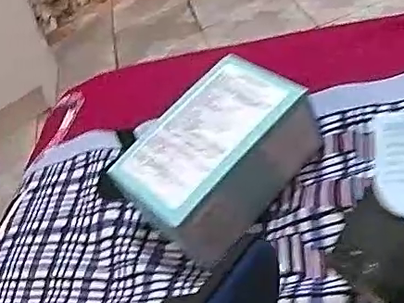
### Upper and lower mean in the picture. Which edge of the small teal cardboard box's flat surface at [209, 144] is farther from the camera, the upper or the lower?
upper

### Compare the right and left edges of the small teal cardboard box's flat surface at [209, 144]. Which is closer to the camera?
right

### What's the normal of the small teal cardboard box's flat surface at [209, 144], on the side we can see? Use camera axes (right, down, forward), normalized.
x=-0.37, y=-0.63, z=-0.69

